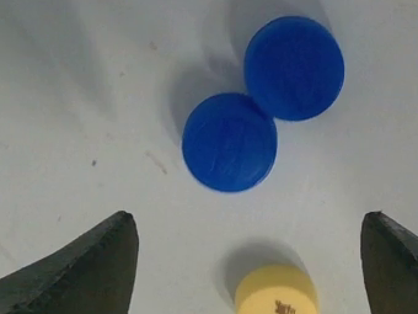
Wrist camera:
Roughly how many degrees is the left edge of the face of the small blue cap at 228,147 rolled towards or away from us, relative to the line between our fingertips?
towards us by 1 degree

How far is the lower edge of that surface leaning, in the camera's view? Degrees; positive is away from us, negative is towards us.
6

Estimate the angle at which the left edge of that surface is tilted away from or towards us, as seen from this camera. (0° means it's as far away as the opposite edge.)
away from us by 2 degrees

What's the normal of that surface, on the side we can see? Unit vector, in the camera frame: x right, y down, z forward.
[-0.06, 0.13, -0.99]

